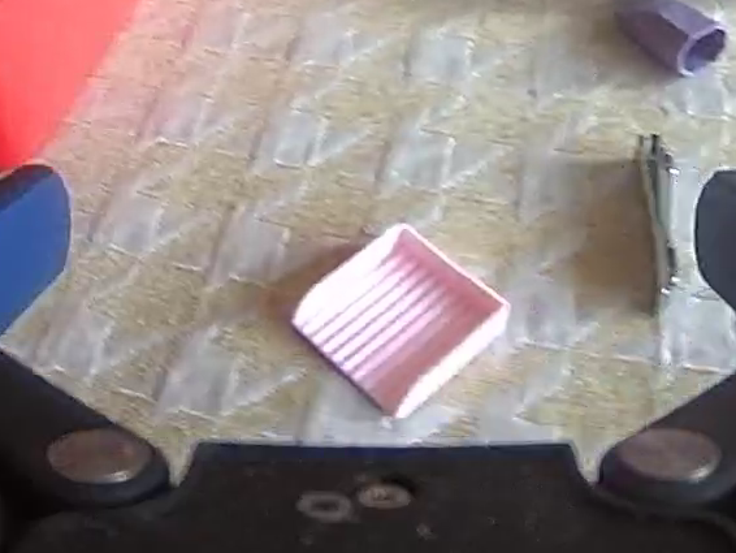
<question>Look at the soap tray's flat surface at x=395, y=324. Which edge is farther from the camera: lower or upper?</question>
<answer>The upper edge.</answer>
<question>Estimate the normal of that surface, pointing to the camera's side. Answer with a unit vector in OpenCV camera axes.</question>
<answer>(-0.13, -0.52, -0.84)</answer>
